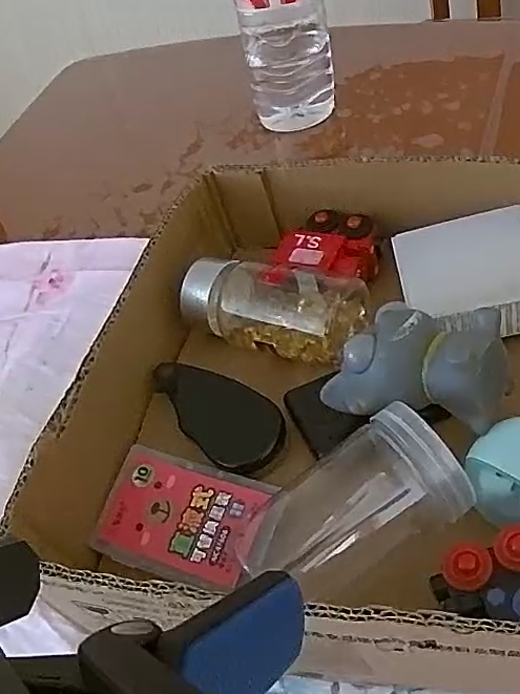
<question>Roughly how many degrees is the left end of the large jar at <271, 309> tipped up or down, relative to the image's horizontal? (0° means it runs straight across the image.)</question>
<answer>16° up</answer>
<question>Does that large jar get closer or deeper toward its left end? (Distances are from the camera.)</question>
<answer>Deeper</answer>
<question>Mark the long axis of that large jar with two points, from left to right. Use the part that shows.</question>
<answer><181, 283> and <361, 336></answer>
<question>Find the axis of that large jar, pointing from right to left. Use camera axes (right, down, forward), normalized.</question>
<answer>x=-0.88, y=-0.27, z=0.39</answer>
